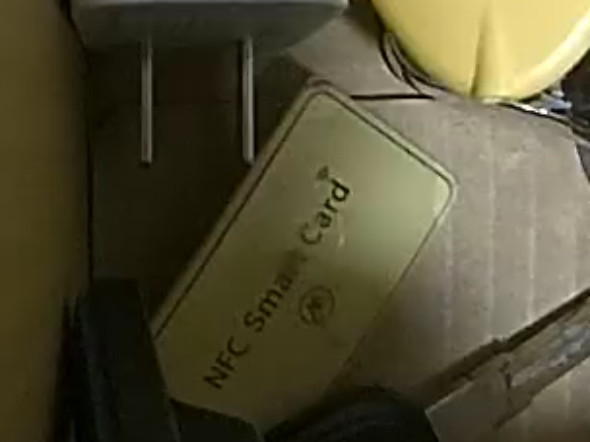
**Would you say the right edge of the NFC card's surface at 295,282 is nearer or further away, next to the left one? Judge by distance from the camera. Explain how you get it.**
Normal (right, down, forward): (0.44, 0.19, -0.88)
Result: further away

